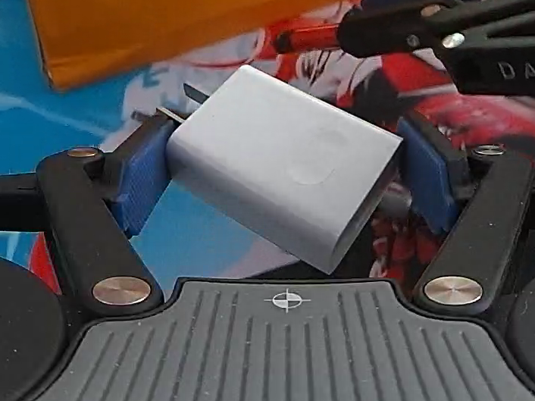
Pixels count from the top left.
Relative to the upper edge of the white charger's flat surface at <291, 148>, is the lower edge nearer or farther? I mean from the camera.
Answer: nearer
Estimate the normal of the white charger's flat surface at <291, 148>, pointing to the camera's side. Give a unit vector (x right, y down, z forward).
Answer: (-0.11, -0.45, -0.89)
